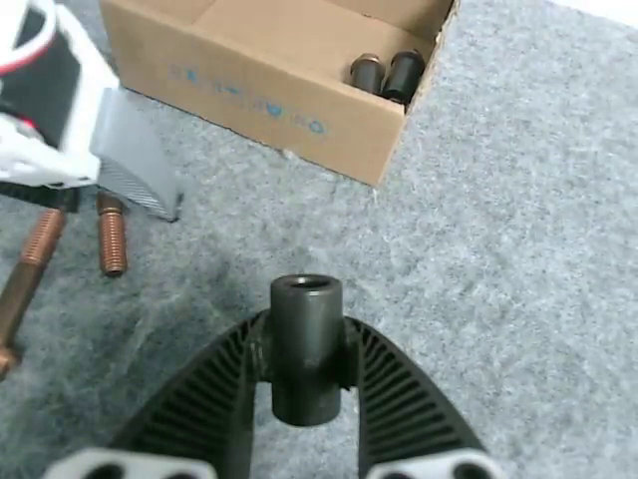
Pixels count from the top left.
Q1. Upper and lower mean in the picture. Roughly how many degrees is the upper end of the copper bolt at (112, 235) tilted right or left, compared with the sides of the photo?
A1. 4° left

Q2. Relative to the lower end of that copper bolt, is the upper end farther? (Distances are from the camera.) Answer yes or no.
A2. Yes

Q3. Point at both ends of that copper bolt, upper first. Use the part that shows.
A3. (109, 192) and (114, 277)

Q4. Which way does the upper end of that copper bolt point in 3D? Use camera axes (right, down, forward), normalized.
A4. (-0.24, -0.88, 0.41)

